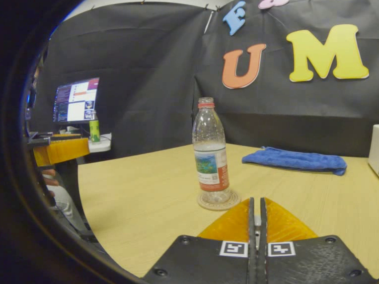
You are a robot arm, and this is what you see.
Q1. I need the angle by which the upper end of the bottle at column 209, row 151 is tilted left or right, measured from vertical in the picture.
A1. 6 deg left

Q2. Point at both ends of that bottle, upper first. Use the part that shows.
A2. column 206, row 97 and column 218, row 203

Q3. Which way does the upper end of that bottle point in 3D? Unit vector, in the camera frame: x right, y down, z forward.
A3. x=-0.08, y=-1.00, z=-0.04

